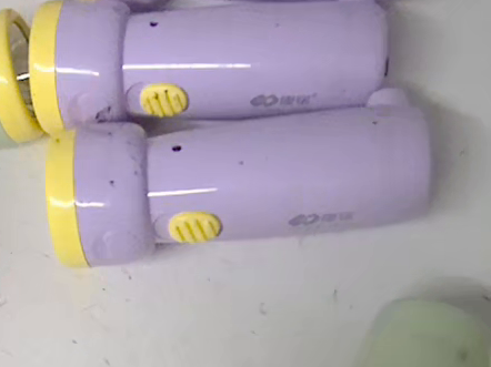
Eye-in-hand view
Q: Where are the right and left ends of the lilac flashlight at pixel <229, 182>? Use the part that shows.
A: <431, 154> and <46, 207>
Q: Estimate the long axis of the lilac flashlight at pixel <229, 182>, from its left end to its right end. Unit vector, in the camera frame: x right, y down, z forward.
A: [0.99, -0.11, 0.10]
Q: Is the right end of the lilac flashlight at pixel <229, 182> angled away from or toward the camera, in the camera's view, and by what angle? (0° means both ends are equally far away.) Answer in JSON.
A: {"direction": "away", "degrees": 5}
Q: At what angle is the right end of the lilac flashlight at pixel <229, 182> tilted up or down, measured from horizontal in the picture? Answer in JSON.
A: {"direction": "up", "degrees": 8}
